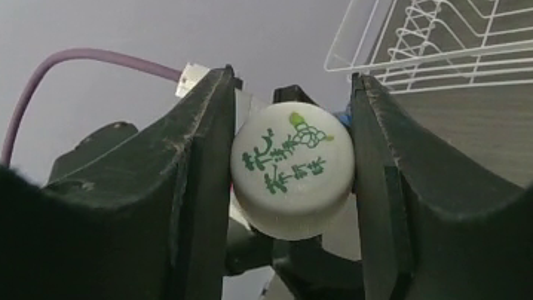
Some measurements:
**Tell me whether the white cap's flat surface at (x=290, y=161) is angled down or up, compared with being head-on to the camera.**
Up.

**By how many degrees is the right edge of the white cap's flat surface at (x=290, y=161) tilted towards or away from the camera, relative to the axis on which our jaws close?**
4 deg away.

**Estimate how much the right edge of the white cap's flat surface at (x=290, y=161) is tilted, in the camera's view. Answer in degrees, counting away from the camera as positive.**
3

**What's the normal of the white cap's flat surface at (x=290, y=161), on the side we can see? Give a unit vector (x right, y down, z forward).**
[0.02, -0.50, -0.87]

